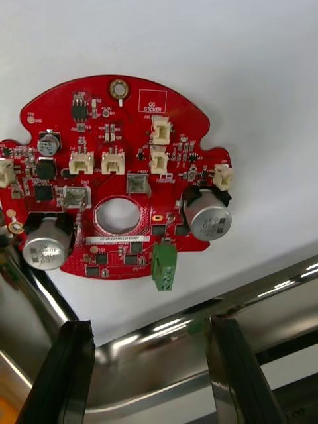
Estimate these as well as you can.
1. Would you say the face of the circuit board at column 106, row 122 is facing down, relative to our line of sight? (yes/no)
Yes
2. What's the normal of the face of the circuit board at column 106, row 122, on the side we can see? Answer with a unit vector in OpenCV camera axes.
[0.14, 0.52, -0.84]
